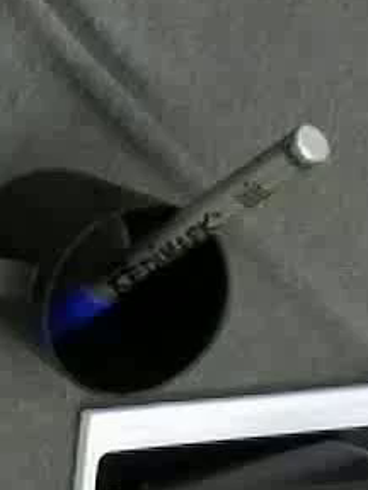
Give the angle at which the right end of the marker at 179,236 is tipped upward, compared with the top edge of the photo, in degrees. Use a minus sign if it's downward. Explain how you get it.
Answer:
Ends: right 321,131; left 49,332
Result: 36
